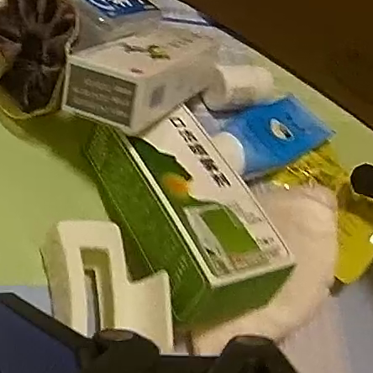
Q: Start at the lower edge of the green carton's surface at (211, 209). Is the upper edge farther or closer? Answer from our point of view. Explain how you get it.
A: Normal (right, down, forward): x=0.39, y=-0.71, z=-0.59
Result: Farther
